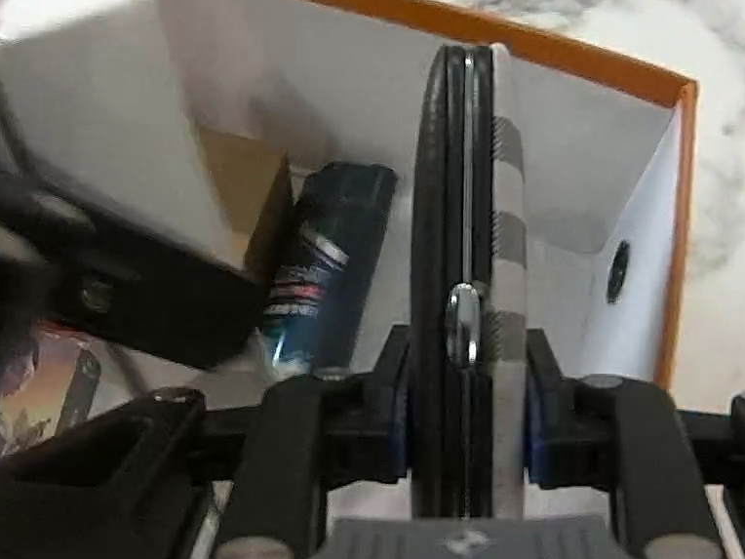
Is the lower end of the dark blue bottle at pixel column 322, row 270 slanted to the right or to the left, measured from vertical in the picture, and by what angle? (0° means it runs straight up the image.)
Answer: 14 deg left
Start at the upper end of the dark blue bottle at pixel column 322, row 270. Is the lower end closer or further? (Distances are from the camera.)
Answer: Closer
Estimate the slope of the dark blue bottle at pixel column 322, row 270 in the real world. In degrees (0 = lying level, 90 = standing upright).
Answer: 1 deg
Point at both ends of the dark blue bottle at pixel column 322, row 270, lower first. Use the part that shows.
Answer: column 294, row 384 and column 351, row 156
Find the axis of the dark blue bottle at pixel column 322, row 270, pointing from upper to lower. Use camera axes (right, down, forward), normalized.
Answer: [-0.19, 0.88, -0.44]
